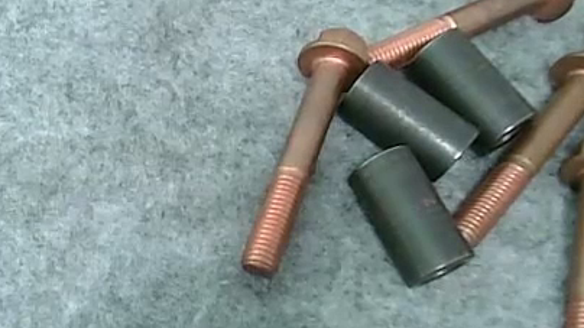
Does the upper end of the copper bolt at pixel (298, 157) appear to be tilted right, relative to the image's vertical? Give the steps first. Ends: upper (344, 29); lower (256, 274)
Result: yep
